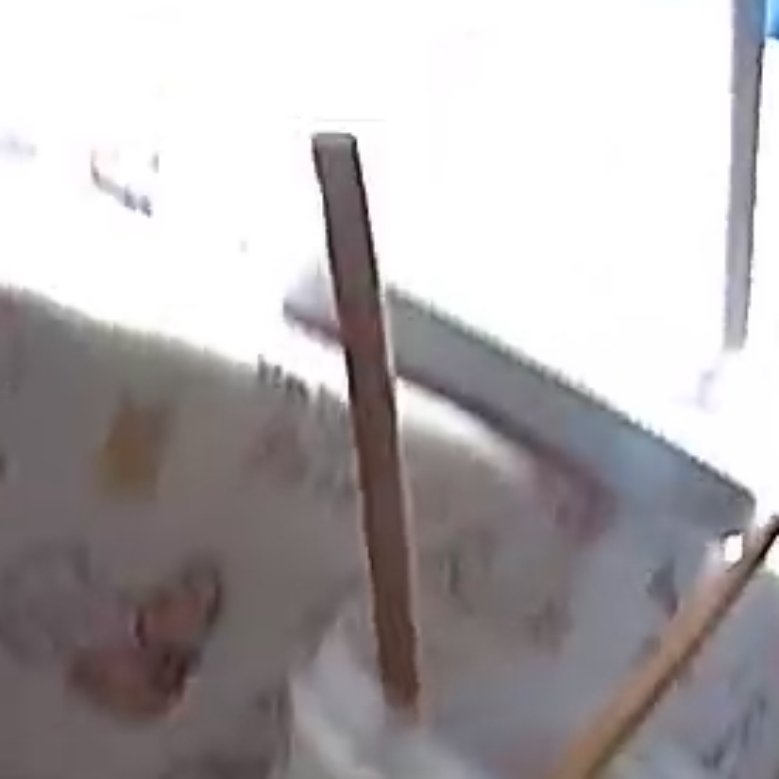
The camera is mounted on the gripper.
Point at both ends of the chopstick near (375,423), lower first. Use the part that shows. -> (402,716) and (332,133)
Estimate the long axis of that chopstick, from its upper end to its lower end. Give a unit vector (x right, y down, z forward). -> (0.08, 0.81, 0.58)
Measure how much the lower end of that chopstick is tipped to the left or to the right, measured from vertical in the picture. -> 7 degrees right
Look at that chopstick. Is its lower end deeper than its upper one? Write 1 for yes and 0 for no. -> 1
